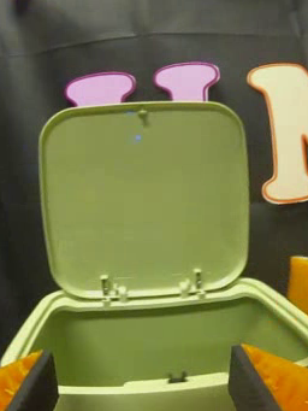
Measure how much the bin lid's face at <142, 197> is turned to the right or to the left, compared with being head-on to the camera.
right by 6°
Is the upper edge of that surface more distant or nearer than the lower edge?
nearer
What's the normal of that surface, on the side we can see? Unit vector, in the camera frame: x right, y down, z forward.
x=0.12, y=0.26, z=-0.96
